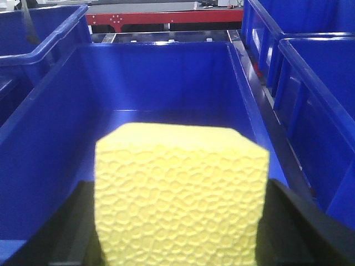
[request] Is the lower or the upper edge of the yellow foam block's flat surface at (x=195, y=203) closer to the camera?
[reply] upper
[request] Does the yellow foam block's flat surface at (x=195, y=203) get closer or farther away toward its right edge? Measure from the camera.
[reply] farther away
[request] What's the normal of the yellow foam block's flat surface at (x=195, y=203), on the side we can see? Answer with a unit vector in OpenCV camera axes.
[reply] x=0.07, y=0.27, z=-0.96
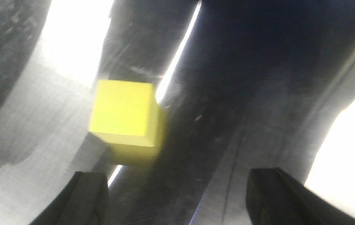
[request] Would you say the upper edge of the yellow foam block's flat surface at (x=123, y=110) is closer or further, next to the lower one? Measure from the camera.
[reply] further
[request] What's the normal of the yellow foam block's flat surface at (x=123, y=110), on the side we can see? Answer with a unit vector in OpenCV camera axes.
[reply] x=-0.03, y=-0.35, z=-0.94
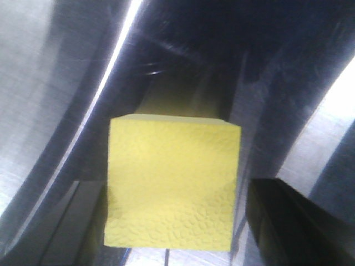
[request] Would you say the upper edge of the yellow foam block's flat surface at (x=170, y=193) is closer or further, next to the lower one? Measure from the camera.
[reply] closer
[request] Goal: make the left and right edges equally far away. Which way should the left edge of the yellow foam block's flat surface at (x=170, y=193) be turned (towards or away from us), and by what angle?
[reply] turn it away from us by 4°
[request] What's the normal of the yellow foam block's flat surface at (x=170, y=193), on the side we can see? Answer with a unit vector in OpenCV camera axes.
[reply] x=0.09, y=0.16, z=-0.98
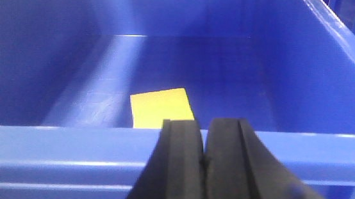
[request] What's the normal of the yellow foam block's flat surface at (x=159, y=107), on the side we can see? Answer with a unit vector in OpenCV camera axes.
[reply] x=-0.01, y=-0.69, z=-0.73
